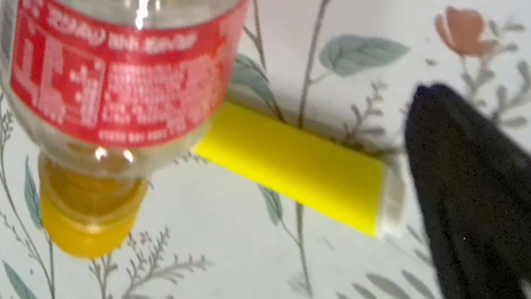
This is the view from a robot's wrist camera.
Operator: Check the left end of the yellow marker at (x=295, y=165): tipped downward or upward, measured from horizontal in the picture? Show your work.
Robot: Ends: left (x=201, y=120); right (x=403, y=216)
Result: Upward
